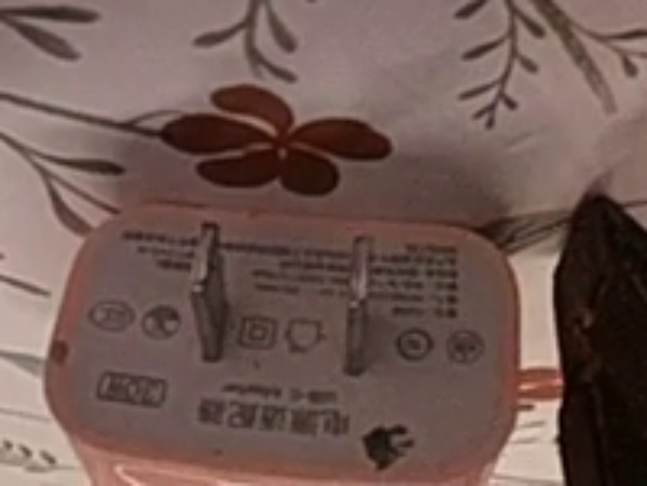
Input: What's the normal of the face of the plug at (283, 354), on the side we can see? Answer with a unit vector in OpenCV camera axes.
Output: (0.01, -0.48, -0.88)
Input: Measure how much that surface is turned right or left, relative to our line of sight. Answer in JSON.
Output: {"direction": "left", "degrees": 1}
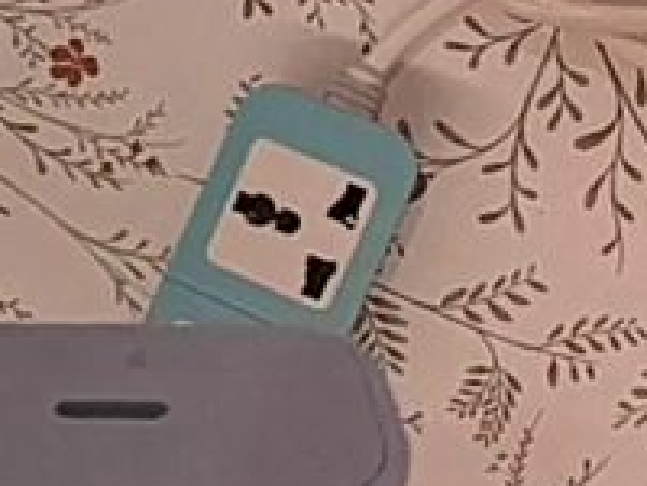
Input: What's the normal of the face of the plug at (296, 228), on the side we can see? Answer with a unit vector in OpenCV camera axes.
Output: (-0.05, 0.02, -1.00)
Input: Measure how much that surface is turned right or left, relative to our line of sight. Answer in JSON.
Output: {"direction": "left", "degrees": 4}
